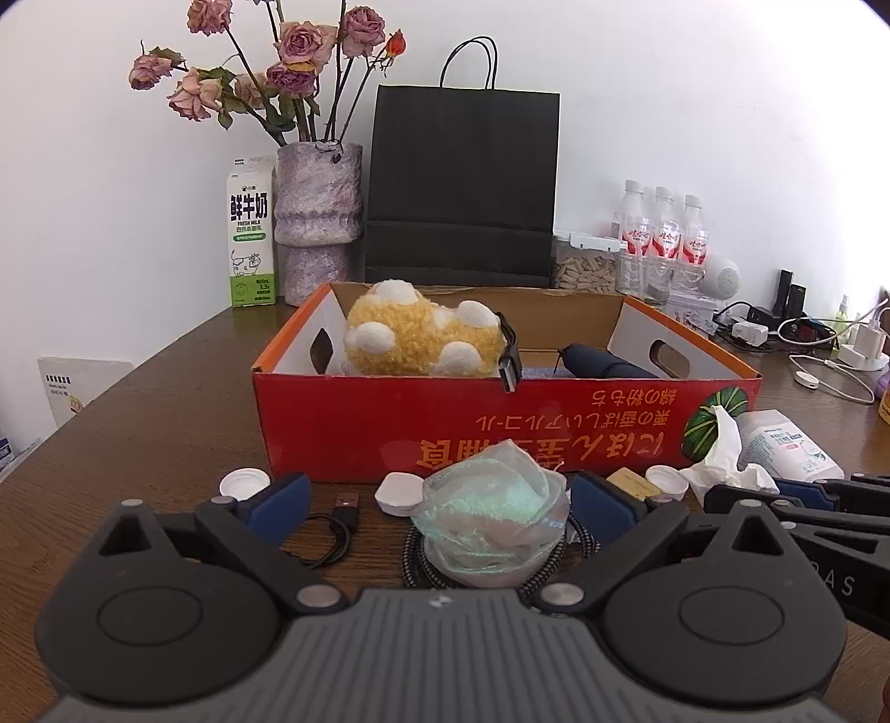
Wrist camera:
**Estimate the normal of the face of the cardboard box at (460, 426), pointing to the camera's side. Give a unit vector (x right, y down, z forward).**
(0.08, 0.42, -0.90)

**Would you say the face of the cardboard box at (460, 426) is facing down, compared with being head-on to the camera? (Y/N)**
Y

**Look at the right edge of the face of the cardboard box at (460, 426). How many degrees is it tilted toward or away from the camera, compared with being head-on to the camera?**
away by 8°

